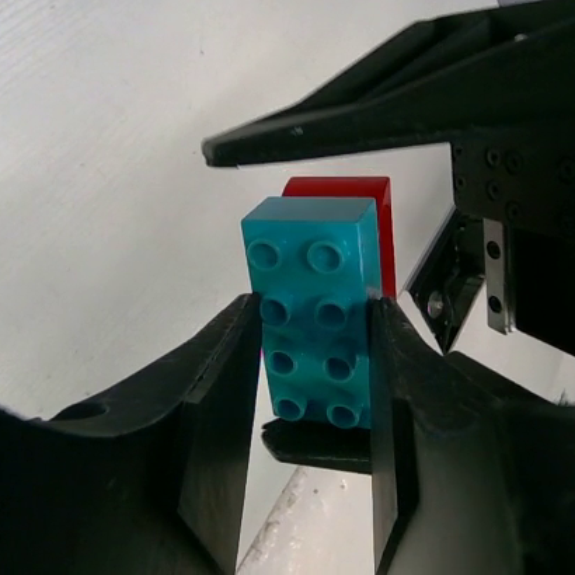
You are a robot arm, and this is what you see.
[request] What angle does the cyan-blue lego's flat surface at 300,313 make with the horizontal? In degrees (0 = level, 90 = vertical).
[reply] 64°
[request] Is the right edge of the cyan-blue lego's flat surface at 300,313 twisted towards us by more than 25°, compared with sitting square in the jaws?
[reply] No
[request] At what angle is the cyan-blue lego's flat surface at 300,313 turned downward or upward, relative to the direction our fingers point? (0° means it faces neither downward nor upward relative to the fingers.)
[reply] Up by 26°
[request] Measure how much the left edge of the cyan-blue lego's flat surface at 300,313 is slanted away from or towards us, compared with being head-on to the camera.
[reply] Away by 20°
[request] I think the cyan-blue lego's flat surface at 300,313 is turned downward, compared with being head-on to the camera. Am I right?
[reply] Yes
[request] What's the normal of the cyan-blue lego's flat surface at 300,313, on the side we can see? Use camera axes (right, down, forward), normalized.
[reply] x=-0.32, y=0.46, z=-0.83
